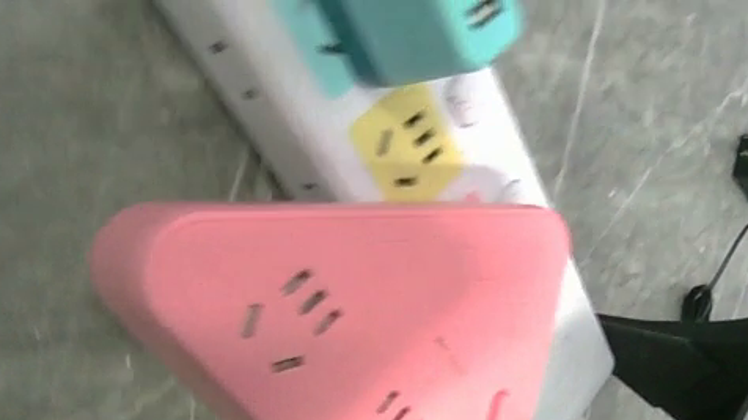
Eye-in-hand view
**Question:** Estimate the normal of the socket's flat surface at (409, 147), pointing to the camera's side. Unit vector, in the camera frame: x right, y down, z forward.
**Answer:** (0.63, 0.05, -0.78)

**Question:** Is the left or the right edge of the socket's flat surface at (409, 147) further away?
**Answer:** the right edge

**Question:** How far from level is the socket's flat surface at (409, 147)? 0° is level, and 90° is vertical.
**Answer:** 3°

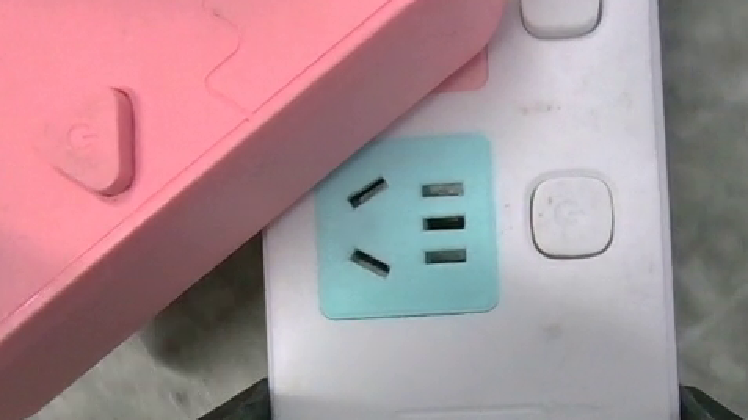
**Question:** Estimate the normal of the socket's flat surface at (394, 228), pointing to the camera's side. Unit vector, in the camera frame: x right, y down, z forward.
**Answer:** (-0.21, -0.18, -0.96)

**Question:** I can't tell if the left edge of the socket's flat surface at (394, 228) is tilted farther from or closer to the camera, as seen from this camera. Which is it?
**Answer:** farther

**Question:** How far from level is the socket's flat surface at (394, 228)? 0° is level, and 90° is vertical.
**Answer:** 3°

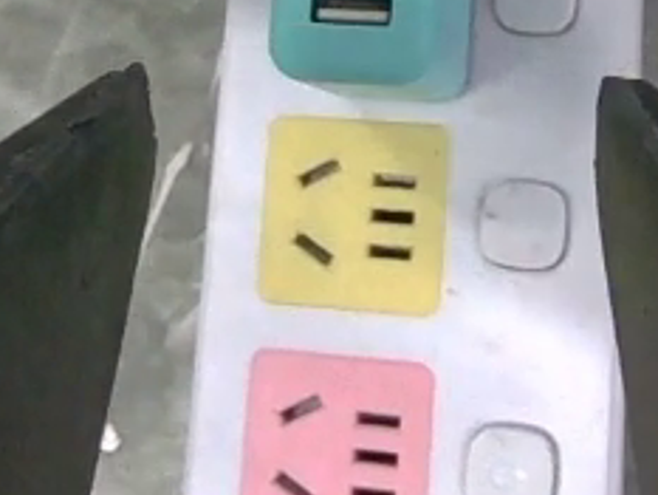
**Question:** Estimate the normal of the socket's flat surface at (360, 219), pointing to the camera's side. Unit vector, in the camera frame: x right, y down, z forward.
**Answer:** (-0.25, 0.05, -0.97)

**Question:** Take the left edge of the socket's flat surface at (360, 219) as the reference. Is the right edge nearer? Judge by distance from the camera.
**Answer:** yes

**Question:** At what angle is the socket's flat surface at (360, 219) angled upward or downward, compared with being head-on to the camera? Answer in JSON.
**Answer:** {"direction": "down", "degrees": 2}

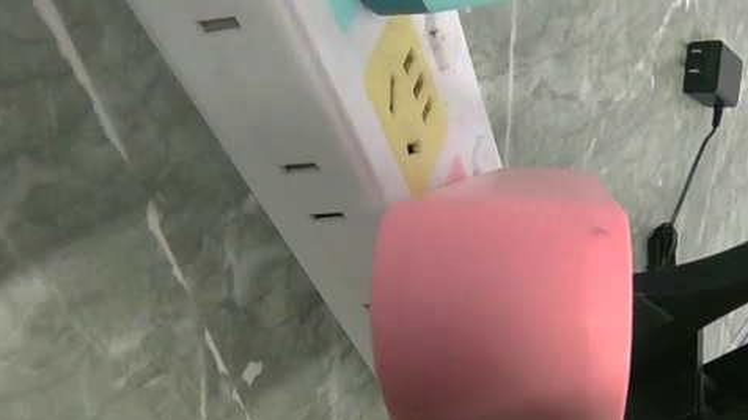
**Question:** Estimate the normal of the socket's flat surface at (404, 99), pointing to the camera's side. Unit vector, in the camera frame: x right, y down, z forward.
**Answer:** (0.72, 0.08, -0.69)

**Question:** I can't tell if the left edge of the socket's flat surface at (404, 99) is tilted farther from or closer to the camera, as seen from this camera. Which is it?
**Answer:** closer

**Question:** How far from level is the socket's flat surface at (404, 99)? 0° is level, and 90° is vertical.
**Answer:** 4°

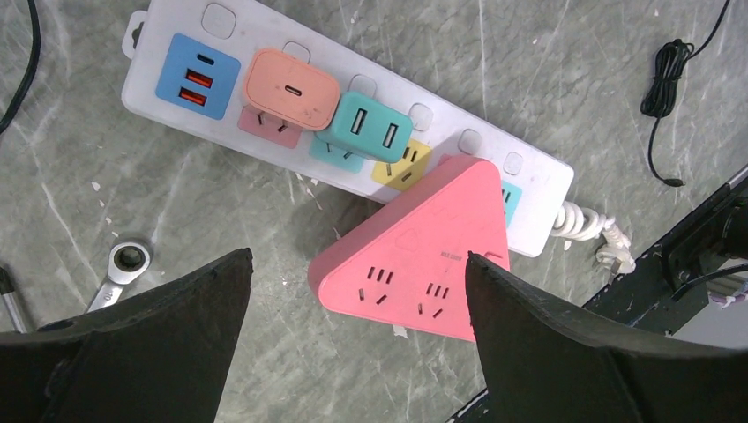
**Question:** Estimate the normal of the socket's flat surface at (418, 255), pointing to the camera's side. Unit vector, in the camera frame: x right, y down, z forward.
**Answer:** (0.33, 0.23, -0.92)

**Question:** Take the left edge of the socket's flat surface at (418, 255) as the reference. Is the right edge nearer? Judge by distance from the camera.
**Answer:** no

